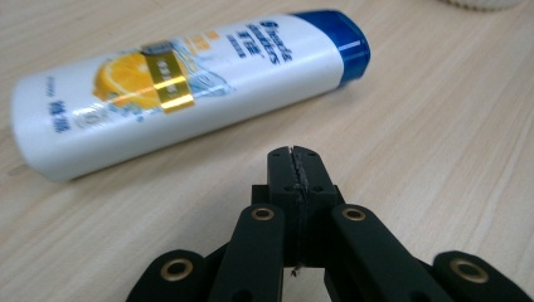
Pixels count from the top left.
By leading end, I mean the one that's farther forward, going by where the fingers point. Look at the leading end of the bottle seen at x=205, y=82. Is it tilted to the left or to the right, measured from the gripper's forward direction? Right
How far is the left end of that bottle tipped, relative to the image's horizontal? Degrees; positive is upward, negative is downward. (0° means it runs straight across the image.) -17
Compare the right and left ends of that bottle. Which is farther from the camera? Right
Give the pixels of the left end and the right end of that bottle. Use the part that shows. x=14, y=140 and x=367, y=34
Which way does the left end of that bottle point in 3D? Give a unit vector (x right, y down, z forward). (-0.91, 0.35, -0.24)
